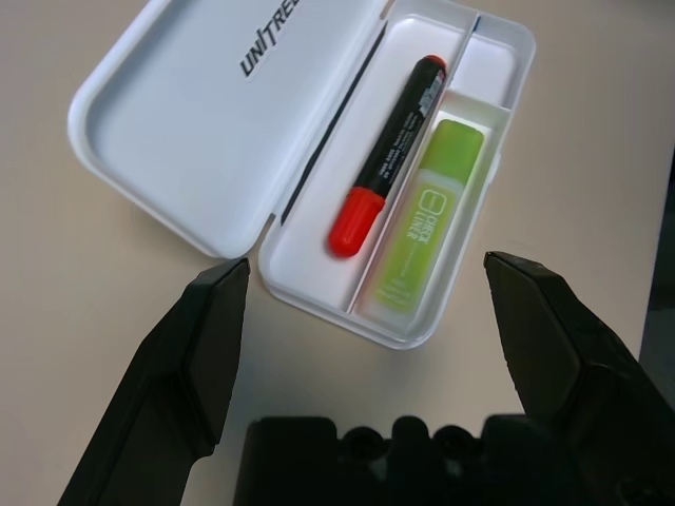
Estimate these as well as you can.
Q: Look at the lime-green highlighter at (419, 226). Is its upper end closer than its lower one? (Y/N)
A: N
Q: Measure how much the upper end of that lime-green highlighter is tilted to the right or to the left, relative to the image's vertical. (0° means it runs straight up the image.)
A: 22 deg right
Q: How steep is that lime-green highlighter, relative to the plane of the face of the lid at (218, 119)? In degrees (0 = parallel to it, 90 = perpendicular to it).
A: 1 deg
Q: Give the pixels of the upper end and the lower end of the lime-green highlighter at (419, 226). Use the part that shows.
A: (462, 123) and (379, 323)
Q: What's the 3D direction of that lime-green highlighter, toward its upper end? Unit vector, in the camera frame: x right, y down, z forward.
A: [0.41, -0.87, 0.29]
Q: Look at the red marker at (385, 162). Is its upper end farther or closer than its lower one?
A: farther
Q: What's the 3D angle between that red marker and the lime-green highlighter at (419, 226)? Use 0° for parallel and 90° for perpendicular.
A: 2 deg
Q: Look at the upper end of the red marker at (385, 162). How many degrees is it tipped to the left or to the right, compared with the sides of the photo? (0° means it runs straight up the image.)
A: 28 deg right
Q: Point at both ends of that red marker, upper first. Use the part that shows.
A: (439, 57) and (336, 255)
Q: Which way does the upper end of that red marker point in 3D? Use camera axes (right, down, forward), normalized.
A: [0.44, -0.84, 0.31]
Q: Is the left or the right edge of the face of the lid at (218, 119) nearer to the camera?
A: left
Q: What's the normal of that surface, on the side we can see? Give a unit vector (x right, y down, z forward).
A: [0.82, 0.18, -0.54]
